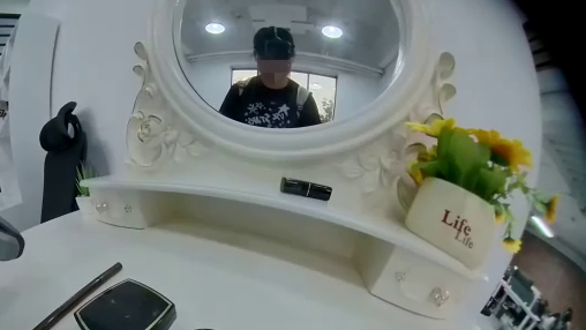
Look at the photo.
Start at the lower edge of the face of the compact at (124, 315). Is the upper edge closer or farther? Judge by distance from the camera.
farther

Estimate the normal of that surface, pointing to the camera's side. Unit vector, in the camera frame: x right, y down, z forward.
[0.18, -0.98, 0.02]

